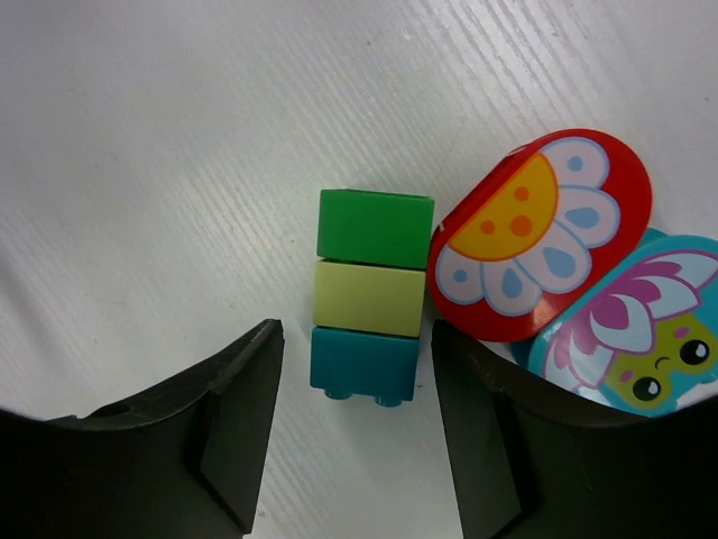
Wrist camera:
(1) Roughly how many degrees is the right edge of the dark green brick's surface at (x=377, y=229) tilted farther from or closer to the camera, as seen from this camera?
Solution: closer by 6°
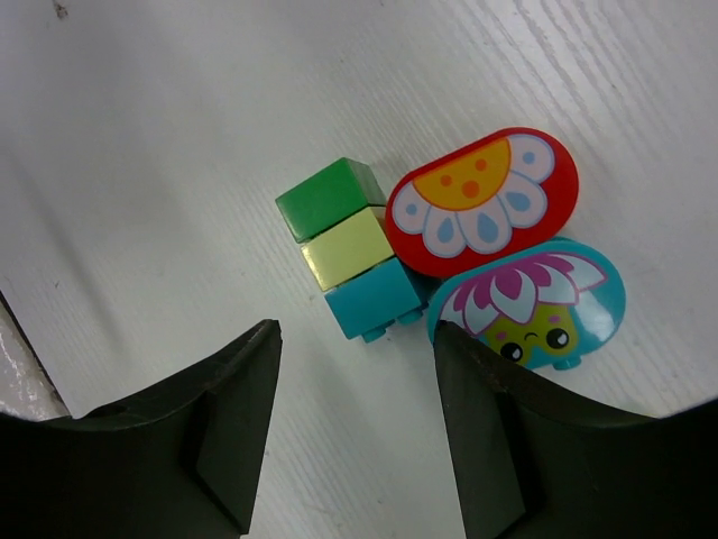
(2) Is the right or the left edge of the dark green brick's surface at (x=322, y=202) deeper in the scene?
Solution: left
